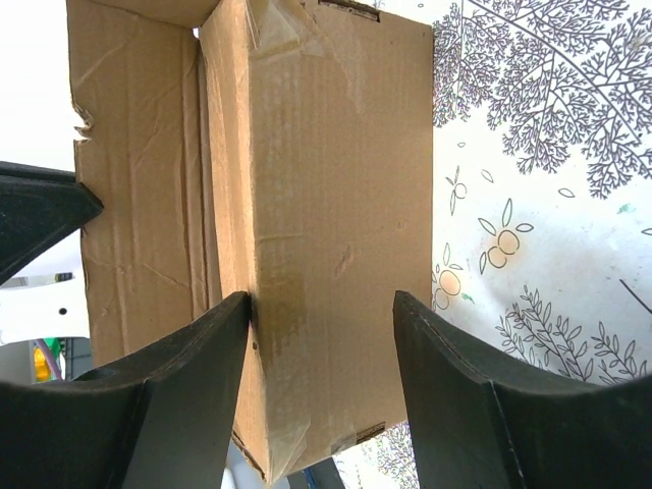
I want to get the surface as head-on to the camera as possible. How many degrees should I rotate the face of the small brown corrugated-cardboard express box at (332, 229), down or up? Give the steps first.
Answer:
Normal (right, down, forward): (0.57, 0.10, -0.82)
Result: turn it 5 degrees up
